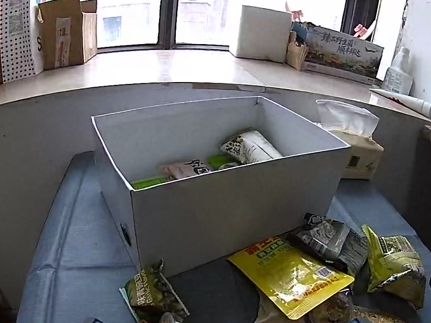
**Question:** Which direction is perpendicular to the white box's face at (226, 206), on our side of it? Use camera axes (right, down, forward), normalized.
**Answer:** [0.50, 0.44, -0.74]

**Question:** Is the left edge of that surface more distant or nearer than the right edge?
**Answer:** Nearer.

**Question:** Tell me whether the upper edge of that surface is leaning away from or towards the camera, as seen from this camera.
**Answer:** Towards.

